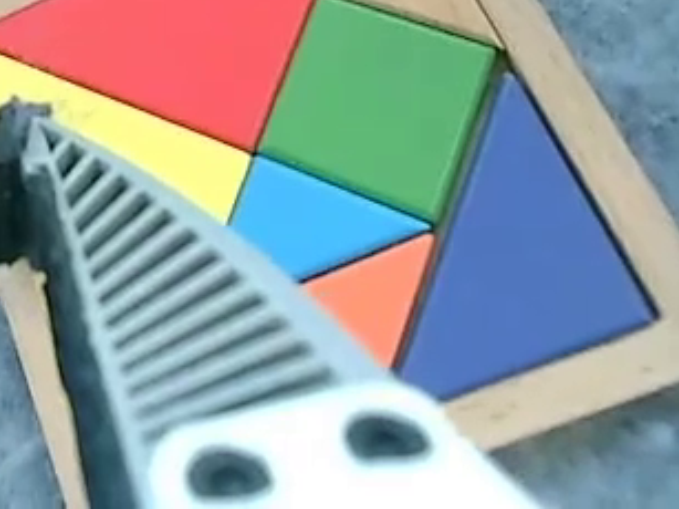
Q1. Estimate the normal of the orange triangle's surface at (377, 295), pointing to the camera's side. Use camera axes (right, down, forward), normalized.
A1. [0.03, -0.04, -1.00]

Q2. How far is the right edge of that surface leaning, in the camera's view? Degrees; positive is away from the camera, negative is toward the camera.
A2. 4

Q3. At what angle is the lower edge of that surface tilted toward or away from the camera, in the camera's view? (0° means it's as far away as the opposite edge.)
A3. 0 deg.

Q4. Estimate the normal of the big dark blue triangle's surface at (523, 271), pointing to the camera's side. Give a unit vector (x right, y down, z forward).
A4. [0.02, -0.05, -1.00]

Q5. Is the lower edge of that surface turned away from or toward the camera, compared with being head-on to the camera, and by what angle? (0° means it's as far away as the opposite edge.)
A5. 3 deg toward.

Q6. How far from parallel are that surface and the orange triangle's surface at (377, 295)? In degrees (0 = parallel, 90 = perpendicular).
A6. 1 deg.

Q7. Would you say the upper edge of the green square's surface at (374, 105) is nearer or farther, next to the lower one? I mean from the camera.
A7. Farther.

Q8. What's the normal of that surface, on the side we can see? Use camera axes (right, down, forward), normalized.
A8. [0.00, -0.07, -1.00]

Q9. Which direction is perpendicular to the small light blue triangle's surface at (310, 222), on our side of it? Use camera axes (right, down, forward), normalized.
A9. [-0.01, -0.06, -1.00]

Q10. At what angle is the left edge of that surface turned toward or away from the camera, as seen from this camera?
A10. 2 deg away.

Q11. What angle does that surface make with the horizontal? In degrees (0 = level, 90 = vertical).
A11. 1 deg.

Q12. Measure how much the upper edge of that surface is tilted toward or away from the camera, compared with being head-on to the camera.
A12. 5 deg away.

